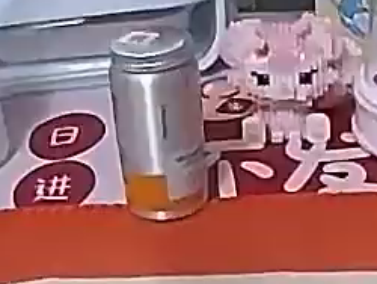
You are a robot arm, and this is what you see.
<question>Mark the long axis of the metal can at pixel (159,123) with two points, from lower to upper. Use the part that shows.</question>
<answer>(172,218) and (146,28)</answer>
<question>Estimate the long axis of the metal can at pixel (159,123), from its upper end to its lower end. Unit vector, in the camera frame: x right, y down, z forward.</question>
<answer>x=0.11, y=0.90, z=0.41</answer>
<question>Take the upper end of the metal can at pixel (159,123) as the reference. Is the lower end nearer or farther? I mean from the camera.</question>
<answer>farther</answer>
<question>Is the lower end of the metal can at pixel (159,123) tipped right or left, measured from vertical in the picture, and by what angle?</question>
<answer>right by 8 degrees</answer>
